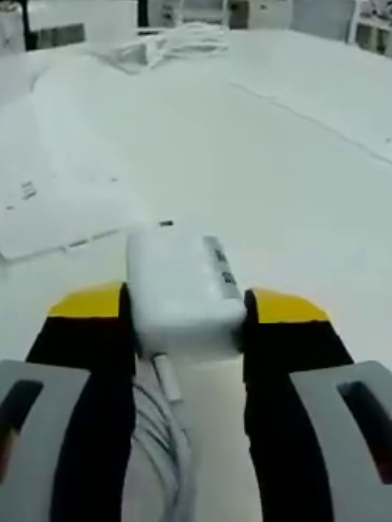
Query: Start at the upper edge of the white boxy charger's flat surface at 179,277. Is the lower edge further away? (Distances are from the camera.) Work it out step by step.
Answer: Normal (right, down, forward): x=0.01, y=-0.71, z=-0.71
Result: nope
